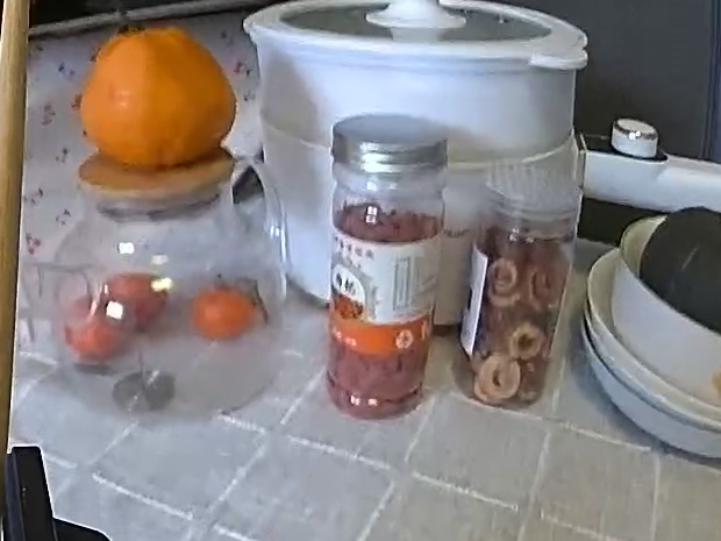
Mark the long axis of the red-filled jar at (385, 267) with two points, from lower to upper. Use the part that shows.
(371, 418) and (387, 115)
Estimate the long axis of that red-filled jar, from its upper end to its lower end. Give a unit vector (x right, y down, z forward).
x=-0.04, y=0.92, z=0.39
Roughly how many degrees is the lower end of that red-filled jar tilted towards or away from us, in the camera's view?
Away by 24°
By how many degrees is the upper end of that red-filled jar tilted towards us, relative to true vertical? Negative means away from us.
-4
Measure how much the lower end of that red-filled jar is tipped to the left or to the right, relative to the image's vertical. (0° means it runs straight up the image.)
Left by 3°
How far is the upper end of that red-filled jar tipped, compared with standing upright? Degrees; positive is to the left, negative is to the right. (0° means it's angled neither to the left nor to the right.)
2
